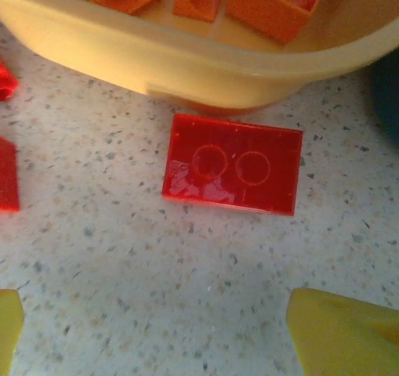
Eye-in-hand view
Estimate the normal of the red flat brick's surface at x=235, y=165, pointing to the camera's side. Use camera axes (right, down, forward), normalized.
[0.09, -0.10, -0.99]
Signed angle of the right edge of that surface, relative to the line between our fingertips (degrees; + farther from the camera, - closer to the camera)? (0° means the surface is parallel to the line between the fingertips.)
-3
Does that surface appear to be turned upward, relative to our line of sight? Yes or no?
yes
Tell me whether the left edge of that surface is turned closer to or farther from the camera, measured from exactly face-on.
closer
